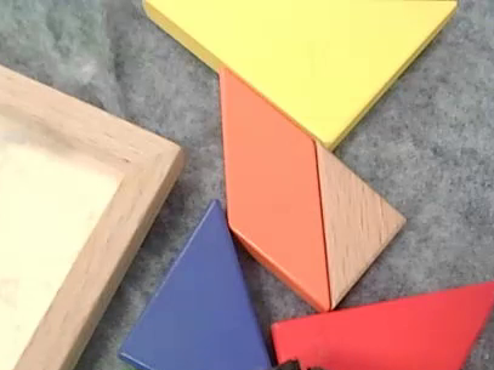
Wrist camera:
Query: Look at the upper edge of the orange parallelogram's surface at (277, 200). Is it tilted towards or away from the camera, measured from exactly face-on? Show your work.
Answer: Normal (right, down, forward): (0.05, -0.39, -0.92)
Result: Away from the camera.
